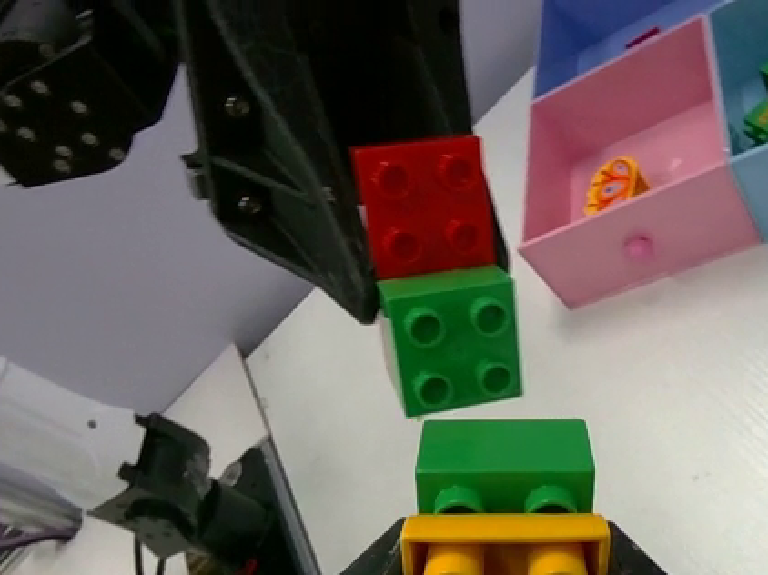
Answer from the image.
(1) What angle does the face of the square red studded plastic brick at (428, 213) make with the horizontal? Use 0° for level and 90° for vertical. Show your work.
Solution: Normal (right, down, forward): (0.07, 0.15, -0.99)
Up: (-0.64, -0.57, -0.51)
Result: 68°
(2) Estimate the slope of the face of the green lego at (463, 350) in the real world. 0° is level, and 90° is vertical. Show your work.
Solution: Normal (right, down, forward): (0.06, 0.15, -0.99)
Up: (-0.64, -0.57, -0.51)
Result: 68°
